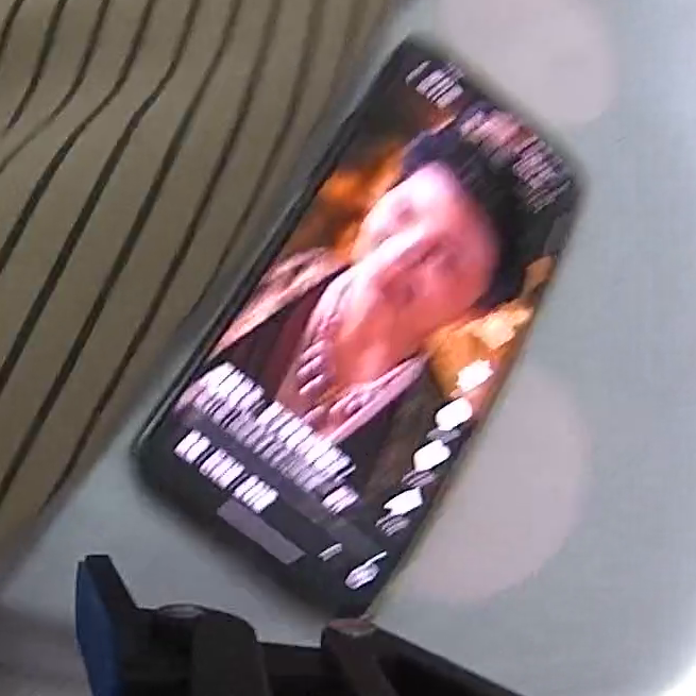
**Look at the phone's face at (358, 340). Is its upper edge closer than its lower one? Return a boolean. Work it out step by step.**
Normal (right, down, forward): (0.37, -0.23, -0.90)
Result: false

